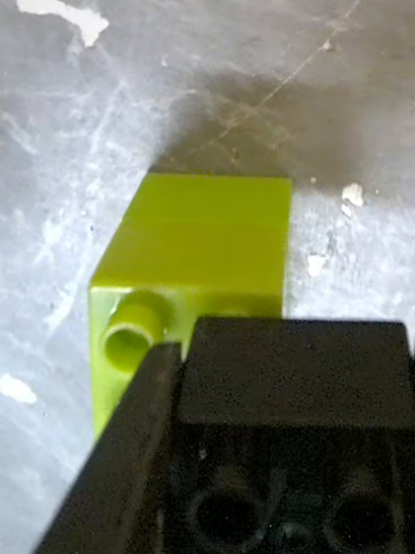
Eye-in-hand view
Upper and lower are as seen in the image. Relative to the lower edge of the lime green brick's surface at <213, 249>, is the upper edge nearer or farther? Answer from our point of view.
Farther
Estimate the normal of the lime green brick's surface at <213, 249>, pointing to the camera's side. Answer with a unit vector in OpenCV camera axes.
(0.05, -0.88, -0.48)
